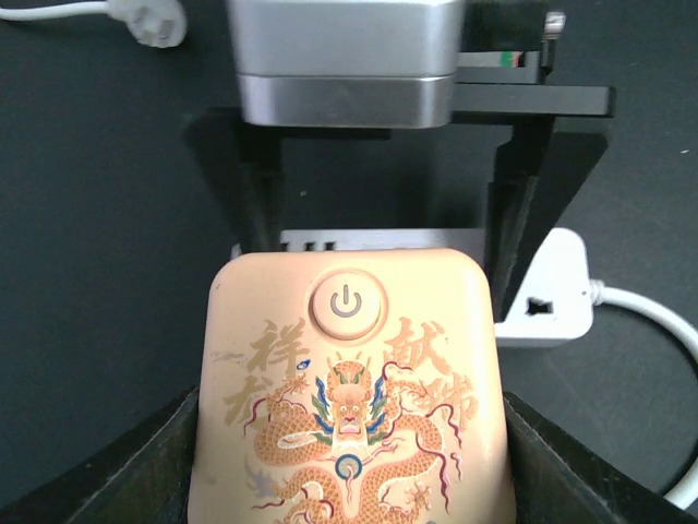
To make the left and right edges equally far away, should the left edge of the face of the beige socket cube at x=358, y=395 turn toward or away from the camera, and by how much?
Turn it 1 degree toward the camera

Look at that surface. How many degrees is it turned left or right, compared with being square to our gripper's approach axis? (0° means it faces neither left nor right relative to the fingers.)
2 degrees left

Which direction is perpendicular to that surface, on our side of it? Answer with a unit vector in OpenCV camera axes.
x=-0.04, y=-0.32, z=-0.95

